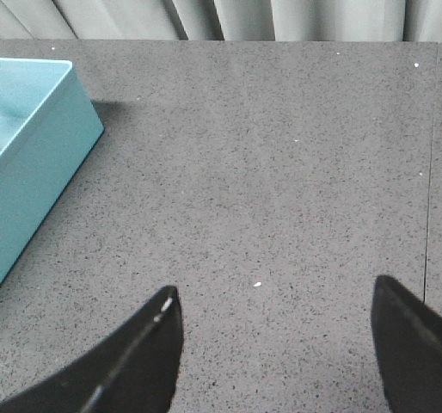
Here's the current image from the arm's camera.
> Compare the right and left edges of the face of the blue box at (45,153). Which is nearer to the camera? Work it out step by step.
Normal (right, down, forward): x=0.93, y=0.18, z=-0.31
Result: The left edge.
